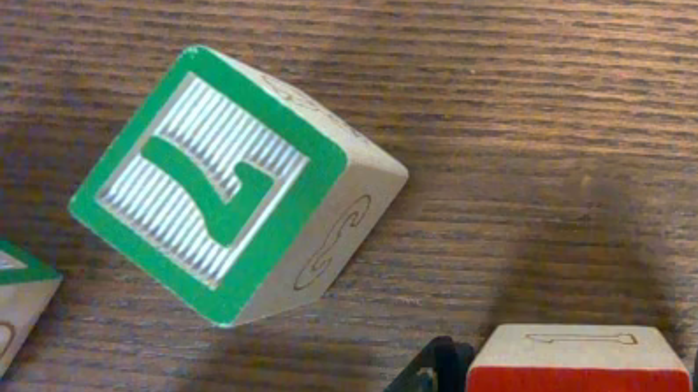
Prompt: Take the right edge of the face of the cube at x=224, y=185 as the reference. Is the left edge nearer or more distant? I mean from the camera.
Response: More distant.

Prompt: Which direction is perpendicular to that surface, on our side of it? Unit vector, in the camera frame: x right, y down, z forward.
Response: [-0.35, -0.03, -0.94]

